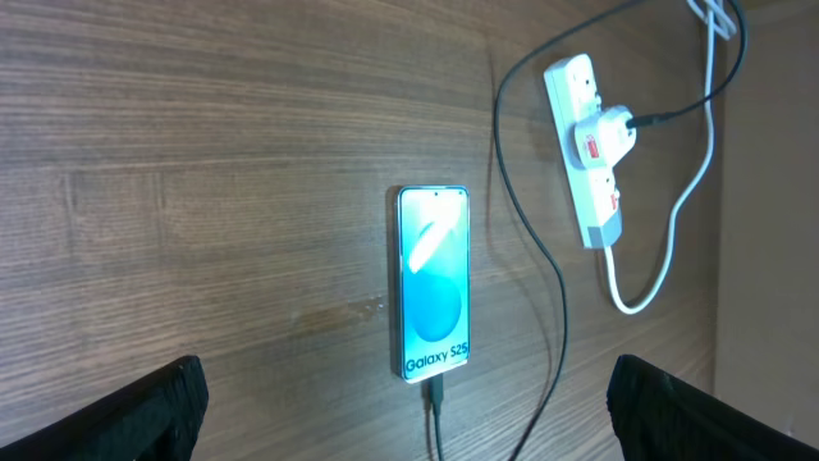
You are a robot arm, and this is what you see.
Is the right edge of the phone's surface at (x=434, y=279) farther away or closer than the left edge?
farther away
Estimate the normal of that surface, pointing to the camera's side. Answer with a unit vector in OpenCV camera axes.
(0.59, 0.05, -0.80)
